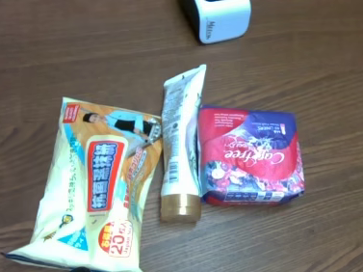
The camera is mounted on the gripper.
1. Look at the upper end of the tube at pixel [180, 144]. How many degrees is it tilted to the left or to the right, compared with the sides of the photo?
1° right
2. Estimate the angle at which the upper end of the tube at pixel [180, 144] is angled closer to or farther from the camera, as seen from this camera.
29° farther
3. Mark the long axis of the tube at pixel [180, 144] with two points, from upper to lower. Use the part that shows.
[182, 62] and [179, 222]
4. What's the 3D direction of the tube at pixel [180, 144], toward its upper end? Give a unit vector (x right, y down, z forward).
x=0.03, y=-0.87, z=0.49
